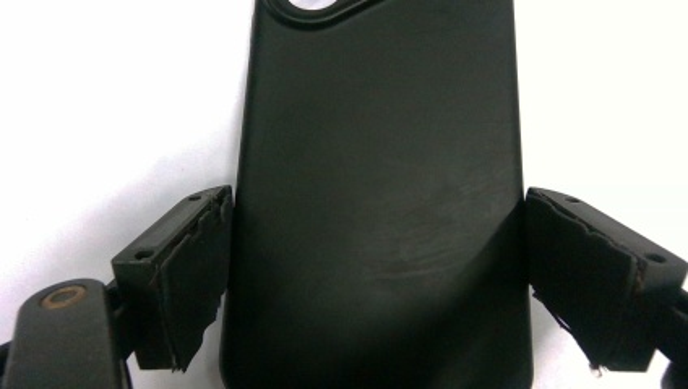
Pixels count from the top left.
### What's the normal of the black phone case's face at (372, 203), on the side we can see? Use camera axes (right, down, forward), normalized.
(-0.01, -0.16, -0.99)

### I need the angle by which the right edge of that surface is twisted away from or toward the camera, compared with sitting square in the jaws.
toward the camera by 1 degree

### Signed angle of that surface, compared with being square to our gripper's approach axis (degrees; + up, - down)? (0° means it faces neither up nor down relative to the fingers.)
27

